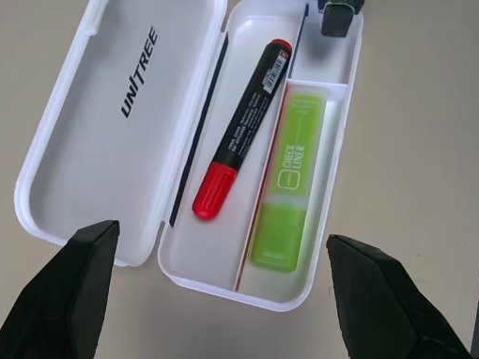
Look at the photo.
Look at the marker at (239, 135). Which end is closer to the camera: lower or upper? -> Lower.
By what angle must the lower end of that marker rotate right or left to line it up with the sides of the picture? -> Turn it right by 25 deg.
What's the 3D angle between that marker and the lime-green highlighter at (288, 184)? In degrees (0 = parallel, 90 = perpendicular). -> 9 deg.
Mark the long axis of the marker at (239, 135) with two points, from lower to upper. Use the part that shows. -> (201, 219) and (283, 40)
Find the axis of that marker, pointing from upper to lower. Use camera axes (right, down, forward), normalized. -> x=-0.39, y=0.87, z=-0.31
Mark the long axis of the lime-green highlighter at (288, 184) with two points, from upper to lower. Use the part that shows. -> (309, 93) and (268, 268)
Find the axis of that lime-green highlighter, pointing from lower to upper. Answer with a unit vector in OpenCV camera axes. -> x=0.24, y=-0.91, z=0.33
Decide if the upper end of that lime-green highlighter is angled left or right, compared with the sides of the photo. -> Right.
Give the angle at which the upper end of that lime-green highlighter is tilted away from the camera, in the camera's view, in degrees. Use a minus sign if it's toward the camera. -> 22
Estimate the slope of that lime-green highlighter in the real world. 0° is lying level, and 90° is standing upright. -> 2 deg.
